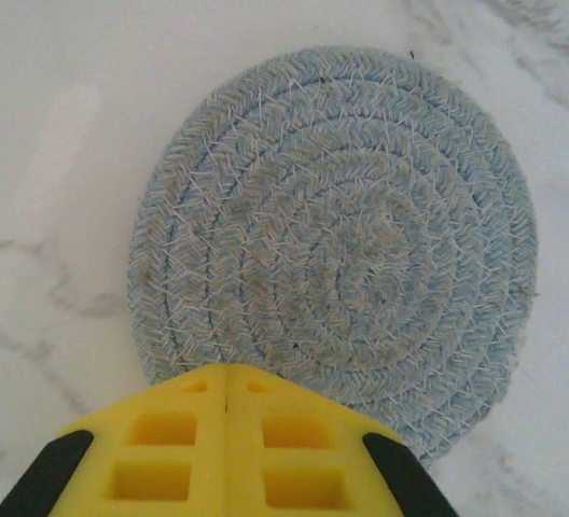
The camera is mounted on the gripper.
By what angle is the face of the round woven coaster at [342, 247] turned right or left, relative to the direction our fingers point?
11 degrees right
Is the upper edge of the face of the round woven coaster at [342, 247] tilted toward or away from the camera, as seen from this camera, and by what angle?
0 degrees
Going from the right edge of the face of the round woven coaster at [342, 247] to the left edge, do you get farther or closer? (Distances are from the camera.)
closer
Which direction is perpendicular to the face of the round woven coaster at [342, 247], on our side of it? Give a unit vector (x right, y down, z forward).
[0.29, 0.02, -0.96]
